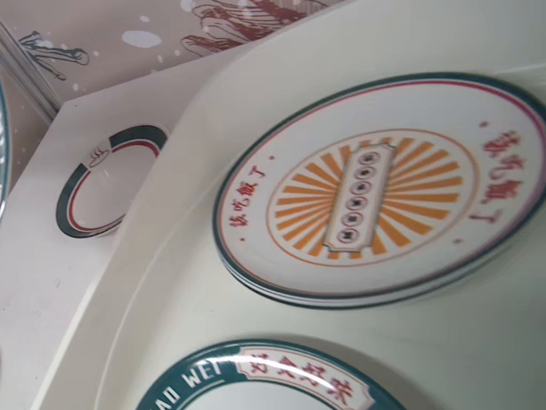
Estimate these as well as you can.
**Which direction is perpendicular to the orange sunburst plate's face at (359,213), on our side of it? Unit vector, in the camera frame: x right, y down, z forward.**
x=-0.28, y=-0.61, z=-0.74

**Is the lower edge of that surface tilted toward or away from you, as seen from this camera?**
toward me

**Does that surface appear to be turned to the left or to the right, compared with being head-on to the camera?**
to the left

